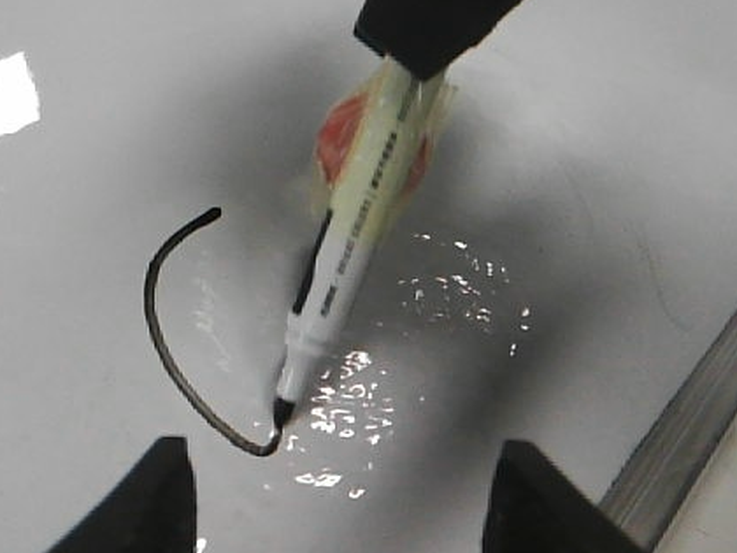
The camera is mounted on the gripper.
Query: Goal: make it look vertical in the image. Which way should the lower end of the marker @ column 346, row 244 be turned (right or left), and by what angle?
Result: turn it right by 21 degrees
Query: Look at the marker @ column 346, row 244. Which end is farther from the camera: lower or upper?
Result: lower
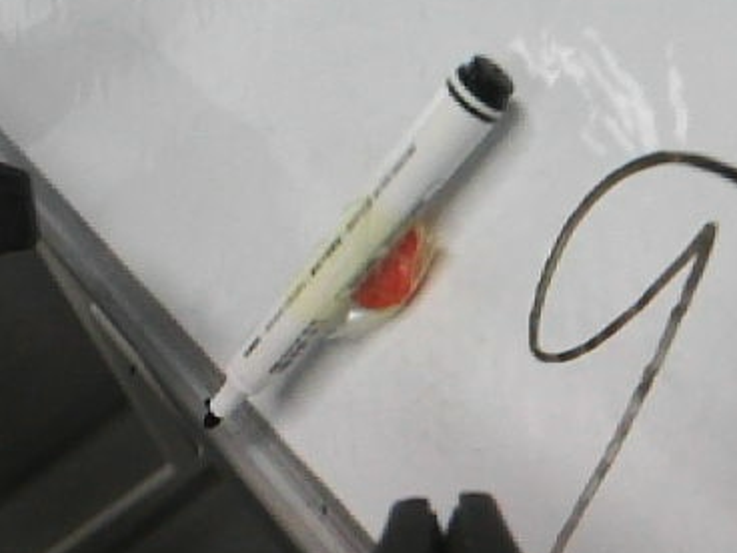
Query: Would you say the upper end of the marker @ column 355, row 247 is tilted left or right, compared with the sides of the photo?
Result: right
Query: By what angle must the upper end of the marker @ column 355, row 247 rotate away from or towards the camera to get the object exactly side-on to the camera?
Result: turn it away from the camera by 27 degrees
